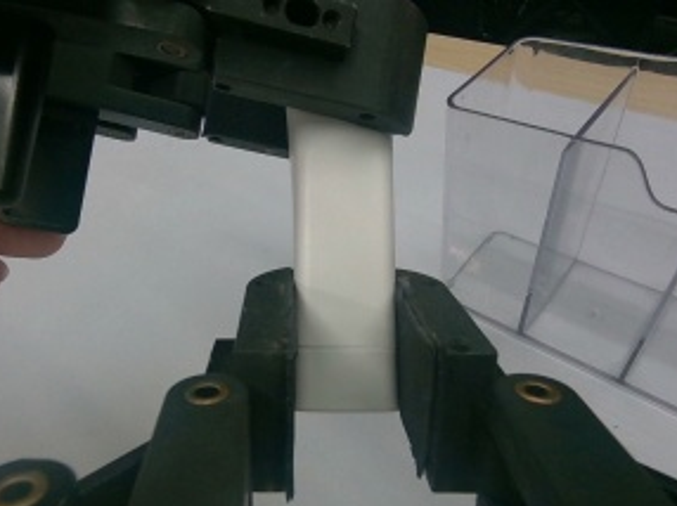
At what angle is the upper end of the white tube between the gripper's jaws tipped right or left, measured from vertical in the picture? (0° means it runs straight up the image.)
Right by 1 degree
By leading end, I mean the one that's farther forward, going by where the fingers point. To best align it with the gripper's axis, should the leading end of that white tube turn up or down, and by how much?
Turn it down by 71 degrees
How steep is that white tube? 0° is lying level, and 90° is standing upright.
41 degrees
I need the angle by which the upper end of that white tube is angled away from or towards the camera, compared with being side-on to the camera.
Away from the camera by 4 degrees
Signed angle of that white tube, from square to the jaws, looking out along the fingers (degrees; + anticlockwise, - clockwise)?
-1
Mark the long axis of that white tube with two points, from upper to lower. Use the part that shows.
(346, 106) and (341, 410)
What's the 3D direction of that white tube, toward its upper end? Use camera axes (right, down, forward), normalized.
[0.02, -1.00, 0.07]
